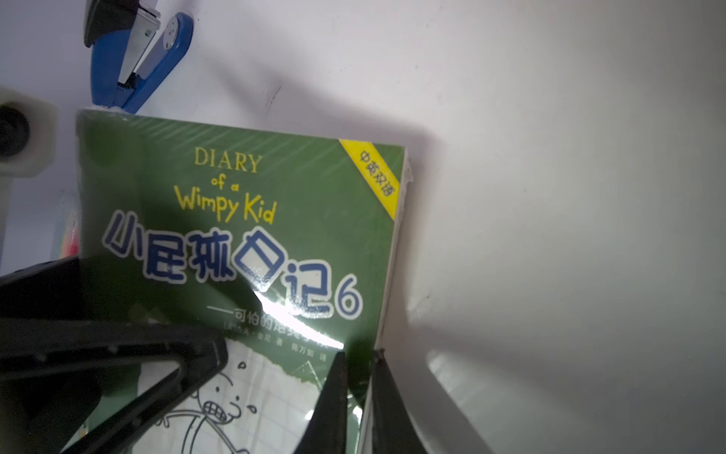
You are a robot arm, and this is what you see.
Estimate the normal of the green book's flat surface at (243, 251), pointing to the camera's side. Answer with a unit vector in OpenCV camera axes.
(-0.22, 0.07, -0.97)
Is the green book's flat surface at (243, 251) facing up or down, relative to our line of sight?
Down.
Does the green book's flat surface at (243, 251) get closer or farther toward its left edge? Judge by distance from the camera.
Farther.
